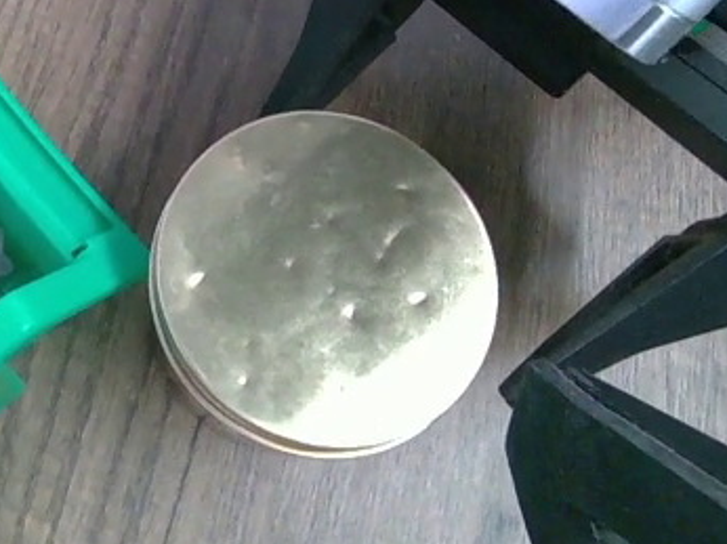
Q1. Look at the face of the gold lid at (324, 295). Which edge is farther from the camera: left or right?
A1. The right edge

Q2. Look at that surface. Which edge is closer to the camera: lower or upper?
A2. The lower edge

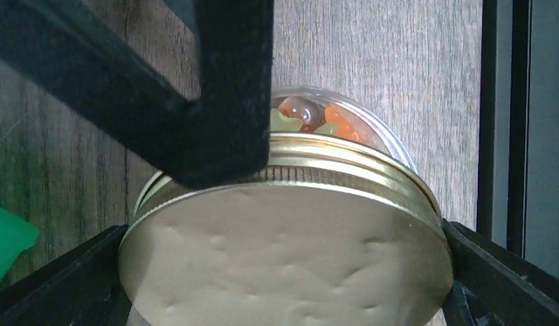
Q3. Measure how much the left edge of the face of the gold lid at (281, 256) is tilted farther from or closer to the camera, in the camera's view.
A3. Farther from the camera by 2°

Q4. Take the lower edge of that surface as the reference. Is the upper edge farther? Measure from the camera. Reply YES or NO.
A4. NO

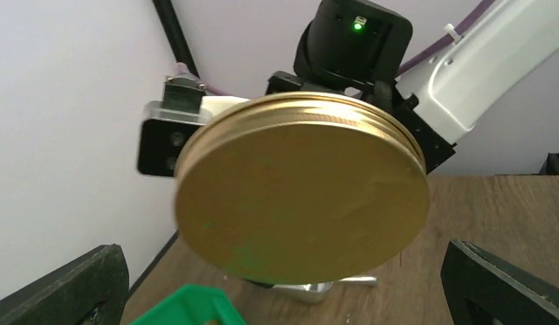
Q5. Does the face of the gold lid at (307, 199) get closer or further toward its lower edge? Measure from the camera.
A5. Further

